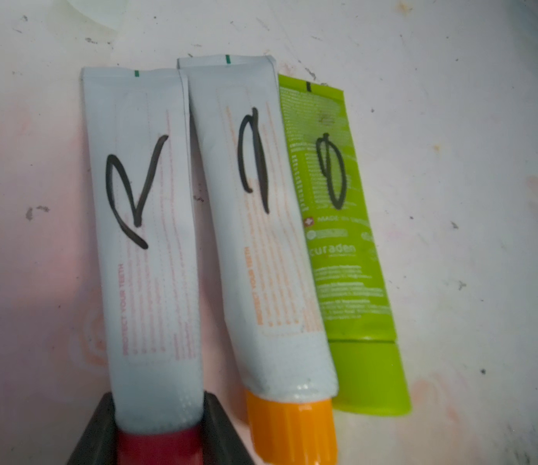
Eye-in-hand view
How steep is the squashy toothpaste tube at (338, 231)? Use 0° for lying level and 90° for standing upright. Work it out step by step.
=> Ends: lower (375, 415); upper (304, 63)
Axis, upper to lower (right, down, forward): (0.11, 0.91, -0.39)
Up: (0.52, -0.26, -0.81)
Result: 8°
